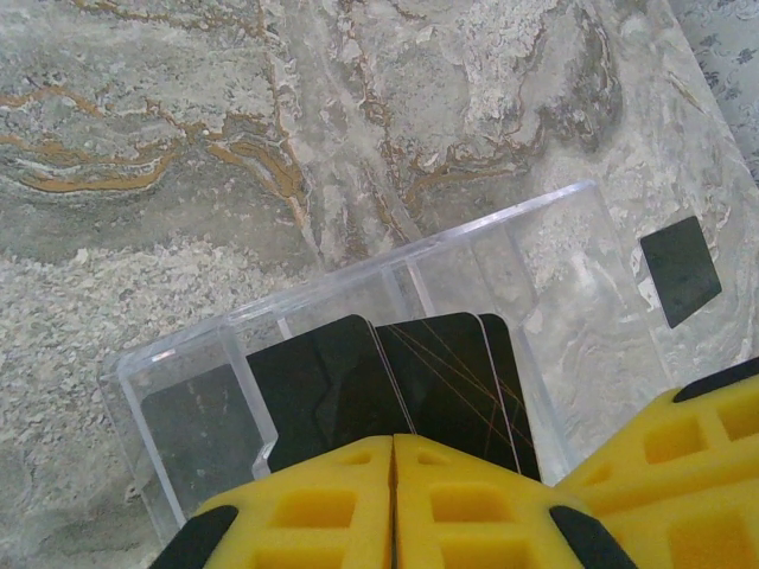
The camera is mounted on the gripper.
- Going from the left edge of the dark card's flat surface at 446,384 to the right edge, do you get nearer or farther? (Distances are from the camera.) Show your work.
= Normal (right, down, forward): [-0.34, 0.07, -0.94]
Result: nearer
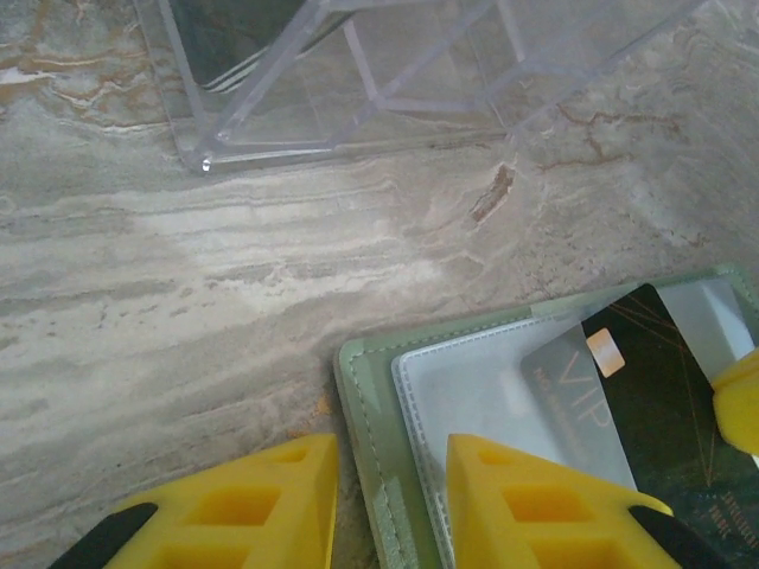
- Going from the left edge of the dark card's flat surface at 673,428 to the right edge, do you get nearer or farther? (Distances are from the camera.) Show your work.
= Normal (right, down, forward): [0.33, -0.24, -0.91]
Result: farther
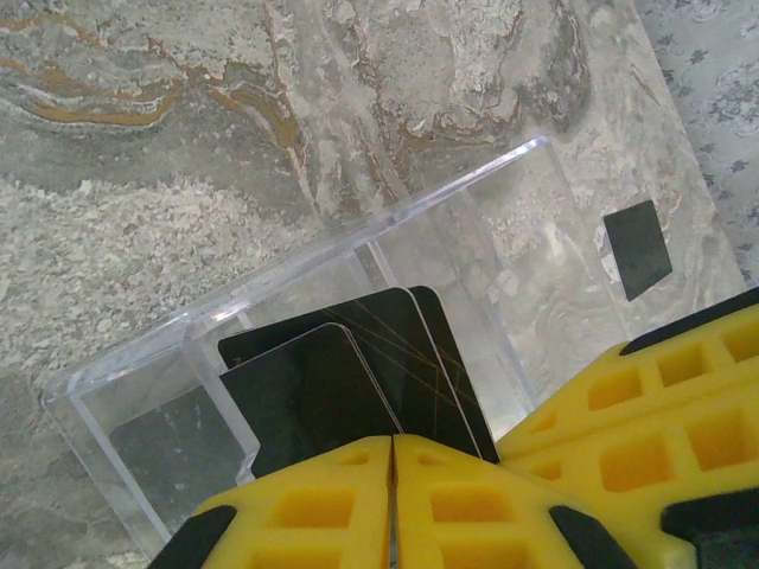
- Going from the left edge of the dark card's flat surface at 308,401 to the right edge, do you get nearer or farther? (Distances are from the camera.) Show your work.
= Normal (right, down, forward): [-0.10, 0.09, -0.99]
Result: nearer
